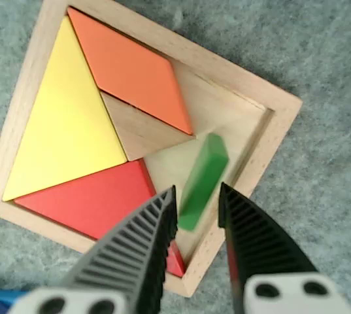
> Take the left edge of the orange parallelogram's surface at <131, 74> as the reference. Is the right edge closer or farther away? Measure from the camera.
closer
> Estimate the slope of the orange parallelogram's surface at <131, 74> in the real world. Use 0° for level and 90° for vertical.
3°
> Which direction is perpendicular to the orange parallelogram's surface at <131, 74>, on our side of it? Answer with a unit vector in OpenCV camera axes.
(-0.10, 0.21, -0.97)
